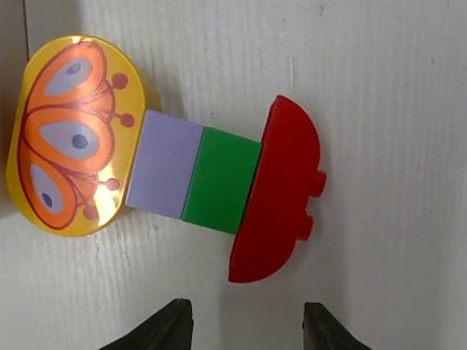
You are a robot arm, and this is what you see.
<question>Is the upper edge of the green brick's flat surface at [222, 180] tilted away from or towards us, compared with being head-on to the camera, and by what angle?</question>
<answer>Towards by 4 deg.</answer>
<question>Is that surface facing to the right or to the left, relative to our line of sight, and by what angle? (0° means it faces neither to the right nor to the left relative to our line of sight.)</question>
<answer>Left by 2 deg.</answer>
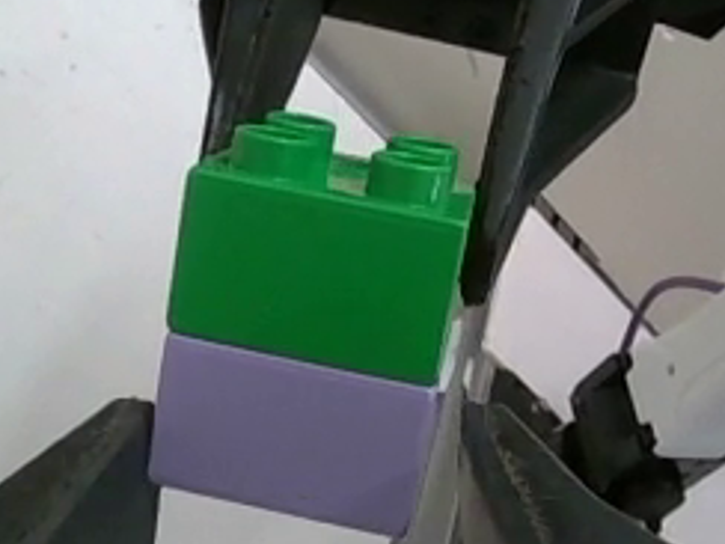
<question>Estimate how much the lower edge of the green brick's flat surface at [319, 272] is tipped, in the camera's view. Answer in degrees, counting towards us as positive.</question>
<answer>-8</answer>
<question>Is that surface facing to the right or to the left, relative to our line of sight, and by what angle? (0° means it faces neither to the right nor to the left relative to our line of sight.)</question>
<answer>Left by 7 deg.</answer>
